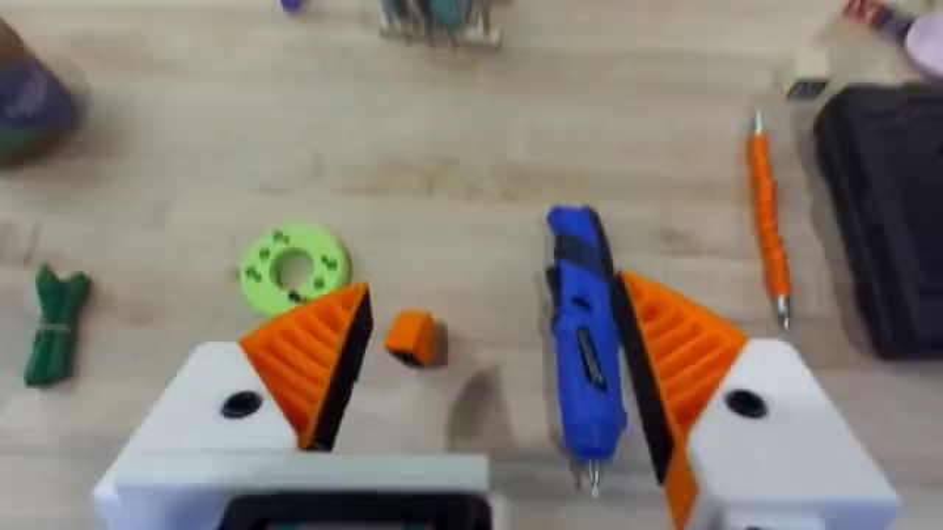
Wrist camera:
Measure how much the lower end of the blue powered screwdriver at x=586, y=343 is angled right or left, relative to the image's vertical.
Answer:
Right by 3°.
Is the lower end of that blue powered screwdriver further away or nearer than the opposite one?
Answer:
Nearer.
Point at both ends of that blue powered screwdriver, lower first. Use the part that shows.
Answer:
x=594, y=495 and x=578, y=204
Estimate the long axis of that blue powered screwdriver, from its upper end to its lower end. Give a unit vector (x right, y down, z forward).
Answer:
[-0.03, 0.93, -0.38]
